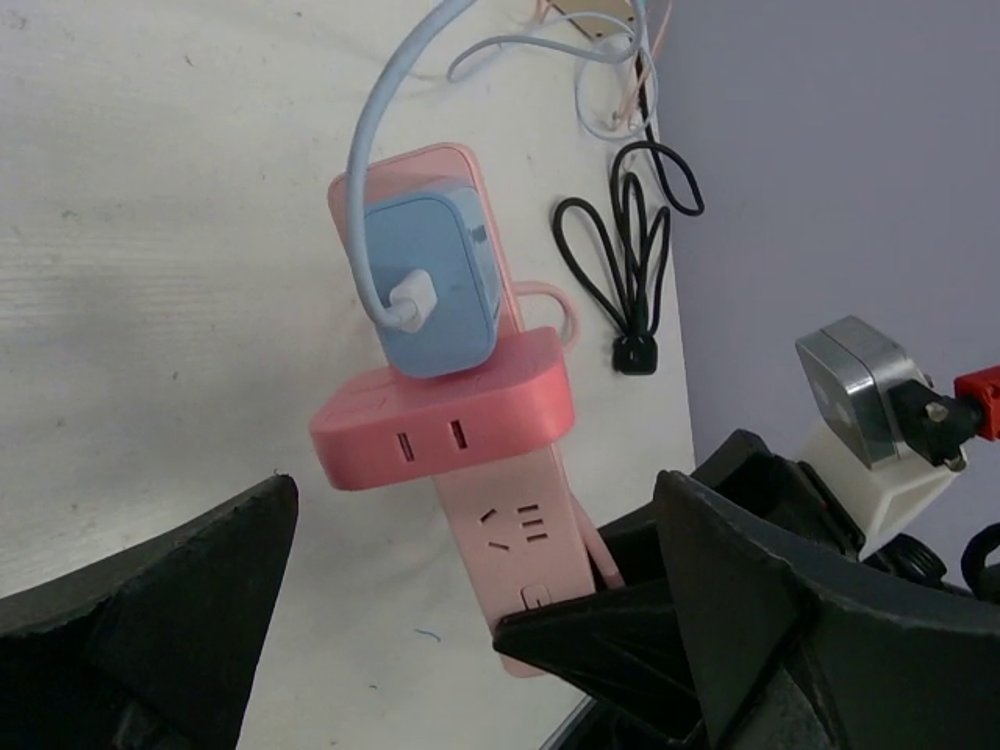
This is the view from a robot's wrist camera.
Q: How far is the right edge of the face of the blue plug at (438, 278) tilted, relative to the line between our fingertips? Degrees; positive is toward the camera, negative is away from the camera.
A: 5
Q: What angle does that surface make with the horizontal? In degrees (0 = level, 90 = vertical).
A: 59 degrees
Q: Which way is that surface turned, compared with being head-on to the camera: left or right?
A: left
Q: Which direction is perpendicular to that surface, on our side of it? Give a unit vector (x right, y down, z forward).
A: x=-0.08, y=0.29, z=-0.95
